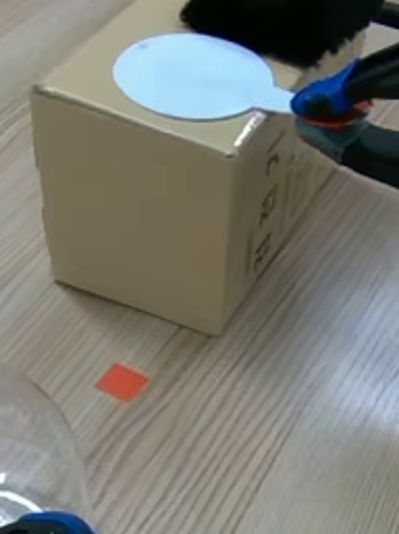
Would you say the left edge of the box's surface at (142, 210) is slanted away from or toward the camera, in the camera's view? Away.
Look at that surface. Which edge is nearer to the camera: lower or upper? Upper.
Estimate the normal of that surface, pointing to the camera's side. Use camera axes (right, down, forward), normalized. (-0.41, 0.55, -0.73)
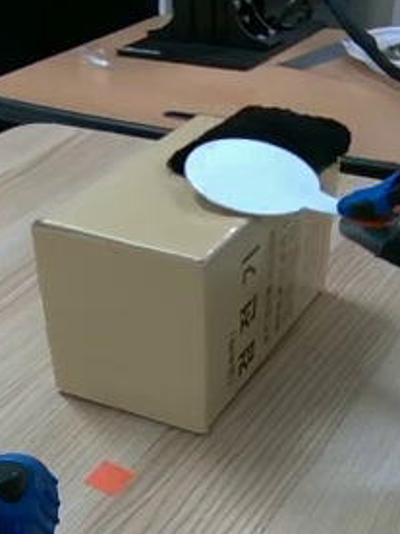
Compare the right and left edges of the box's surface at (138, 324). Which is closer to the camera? Right.
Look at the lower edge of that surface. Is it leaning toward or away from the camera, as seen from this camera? Away.
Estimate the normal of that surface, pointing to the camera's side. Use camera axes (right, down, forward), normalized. (-0.44, 0.42, -0.80)
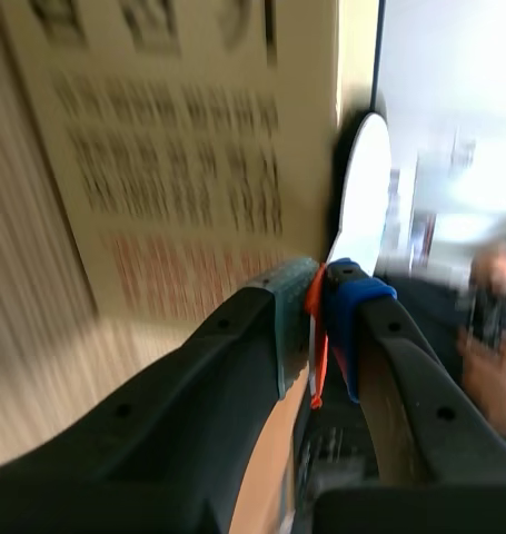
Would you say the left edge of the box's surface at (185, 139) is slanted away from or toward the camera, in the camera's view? Away.
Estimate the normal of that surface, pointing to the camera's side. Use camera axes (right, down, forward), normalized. (-0.34, 0.53, -0.78)
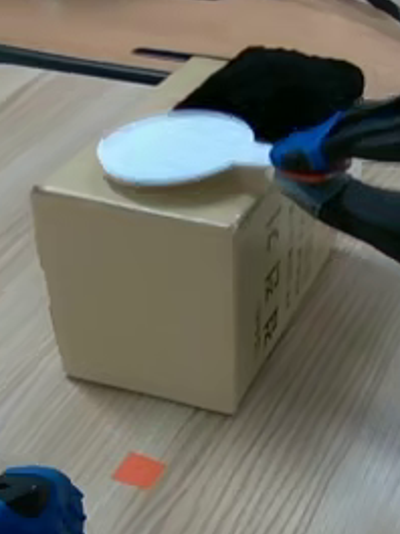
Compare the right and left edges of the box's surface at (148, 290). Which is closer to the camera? Right.
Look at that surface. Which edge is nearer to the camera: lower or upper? Upper.
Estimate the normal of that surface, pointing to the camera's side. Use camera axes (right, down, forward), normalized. (-0.37, 0.49, -0.79)
